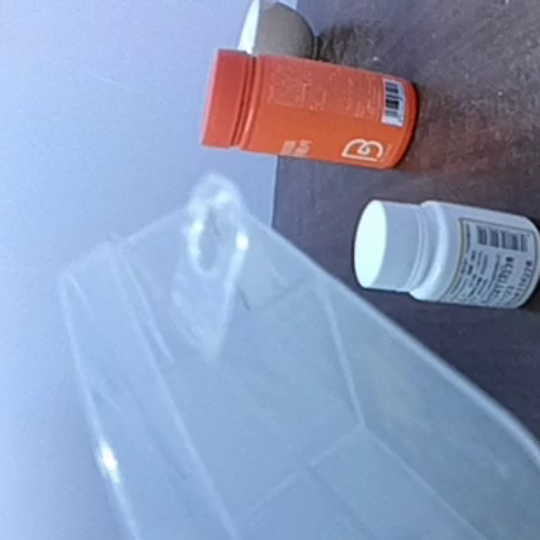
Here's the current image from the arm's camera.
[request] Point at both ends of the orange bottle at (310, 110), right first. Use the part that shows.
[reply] (413, 130) and (207, 97)
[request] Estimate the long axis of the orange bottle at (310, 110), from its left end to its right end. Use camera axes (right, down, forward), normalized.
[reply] (0.98, 0.07, 0.19)
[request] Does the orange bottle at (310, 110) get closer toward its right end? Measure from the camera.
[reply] No
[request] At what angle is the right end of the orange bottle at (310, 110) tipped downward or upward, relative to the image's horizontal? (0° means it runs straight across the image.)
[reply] 9° down
